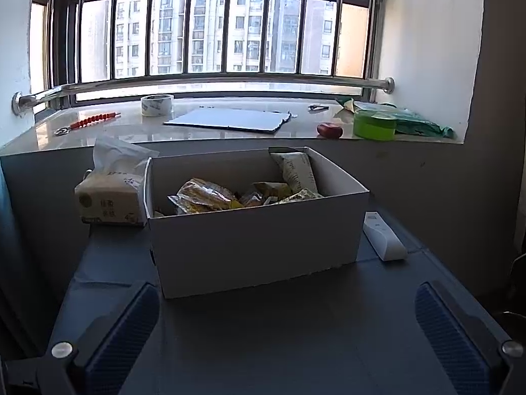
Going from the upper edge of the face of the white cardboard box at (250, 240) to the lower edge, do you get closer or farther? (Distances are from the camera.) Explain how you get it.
Normal (right, down, forward): x=0.30, y=0.43, z=-0.85
Result: farther

